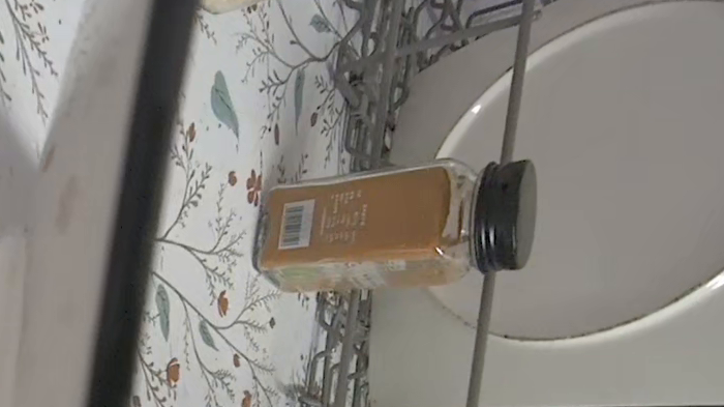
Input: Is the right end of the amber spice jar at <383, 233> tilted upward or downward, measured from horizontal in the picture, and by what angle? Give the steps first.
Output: Ends: right <534, 215>; left <257, 247>
Result: 7° up
